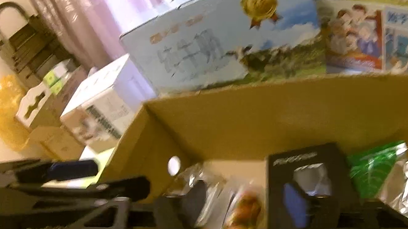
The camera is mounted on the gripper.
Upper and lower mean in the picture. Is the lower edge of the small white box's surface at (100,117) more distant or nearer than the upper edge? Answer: More distant
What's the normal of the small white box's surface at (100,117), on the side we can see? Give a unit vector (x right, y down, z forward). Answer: (-0.03, 0.67, -0.74)
